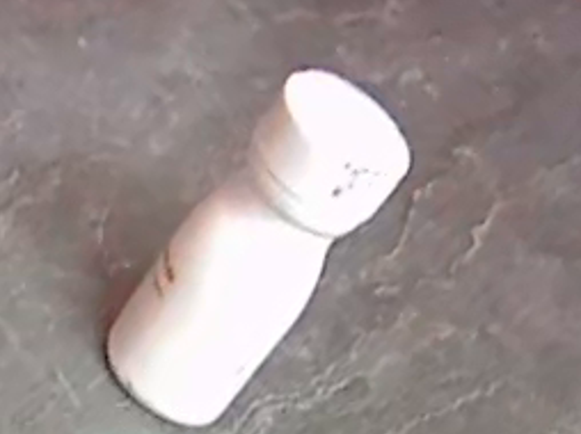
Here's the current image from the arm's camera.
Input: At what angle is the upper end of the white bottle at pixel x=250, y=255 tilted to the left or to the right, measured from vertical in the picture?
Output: To the right by 37°.
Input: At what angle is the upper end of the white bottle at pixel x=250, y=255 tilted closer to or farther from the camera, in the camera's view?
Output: Closer to the camera by 25°.
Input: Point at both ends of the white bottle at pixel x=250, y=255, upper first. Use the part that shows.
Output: x=370, y=97 and x=141, y=401
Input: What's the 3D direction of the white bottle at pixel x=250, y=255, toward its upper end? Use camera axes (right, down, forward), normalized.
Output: [0.58, -0.72, -0.39]
